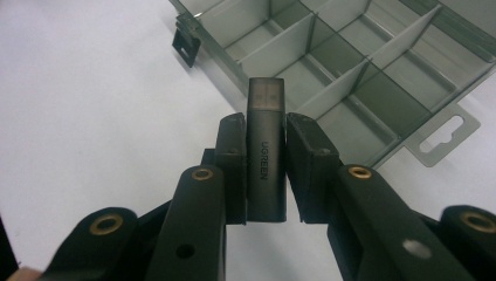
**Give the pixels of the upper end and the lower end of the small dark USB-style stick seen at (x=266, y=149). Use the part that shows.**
(x=264, y=78) and (x=267, y=221)

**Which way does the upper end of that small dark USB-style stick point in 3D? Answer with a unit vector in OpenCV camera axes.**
(0.00, -0.96, 0.27)

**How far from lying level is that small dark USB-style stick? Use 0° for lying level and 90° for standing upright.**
4 degrees

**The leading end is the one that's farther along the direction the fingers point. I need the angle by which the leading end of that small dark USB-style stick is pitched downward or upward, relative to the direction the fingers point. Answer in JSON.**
{"direction": "up", "degrees": 56}

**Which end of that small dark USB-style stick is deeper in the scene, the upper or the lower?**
Upper

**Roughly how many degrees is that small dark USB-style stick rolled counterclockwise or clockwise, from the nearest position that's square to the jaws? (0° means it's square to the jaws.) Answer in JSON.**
{"direction": "none", "degrees": 0}

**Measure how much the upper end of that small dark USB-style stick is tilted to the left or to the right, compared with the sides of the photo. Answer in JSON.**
{"direction": "left", "degrees": 1}

